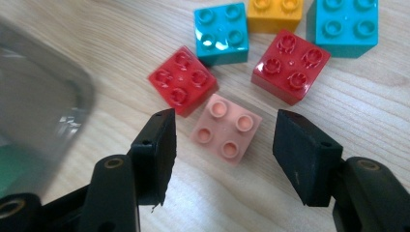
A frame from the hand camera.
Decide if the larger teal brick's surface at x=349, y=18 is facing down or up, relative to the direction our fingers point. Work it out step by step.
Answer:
Normal (right, down, forward): [-0.14, -0.13, -0.98]
Fingers: [-0.01, -0.31, 0.95]
Result: Up.
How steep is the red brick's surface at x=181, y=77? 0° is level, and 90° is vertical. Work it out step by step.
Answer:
Normal (right, down, forward): [-0.14, -0.10, -0.98]
Up: [-0.15, -0.13, -0.98]
Result: 2 degrees.
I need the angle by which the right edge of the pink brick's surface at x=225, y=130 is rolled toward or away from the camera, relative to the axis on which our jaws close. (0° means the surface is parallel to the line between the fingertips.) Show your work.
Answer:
Normal (right, down, forward): [-0.13, -0.10, -0.99]
Line between the fingertips: [1.00, 0.01, 0.01]
Result: Toward the camera by 8 degrees.
